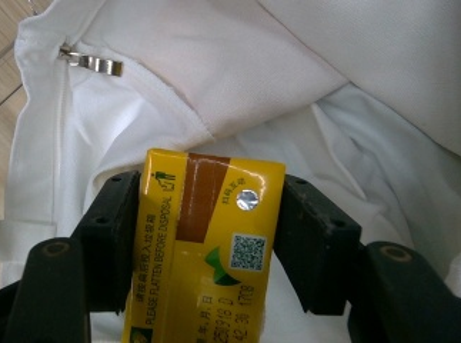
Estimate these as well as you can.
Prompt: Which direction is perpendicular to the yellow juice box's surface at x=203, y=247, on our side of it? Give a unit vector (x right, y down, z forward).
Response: [0.17, 0.08, -0.98]

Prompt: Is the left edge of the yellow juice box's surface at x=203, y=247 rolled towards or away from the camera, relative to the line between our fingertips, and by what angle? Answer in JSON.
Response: {"direction": "away", "degrees": 1}

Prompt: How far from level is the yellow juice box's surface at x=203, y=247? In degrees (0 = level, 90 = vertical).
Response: 6°

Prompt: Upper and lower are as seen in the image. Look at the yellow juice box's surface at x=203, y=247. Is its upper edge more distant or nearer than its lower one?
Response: Nearer

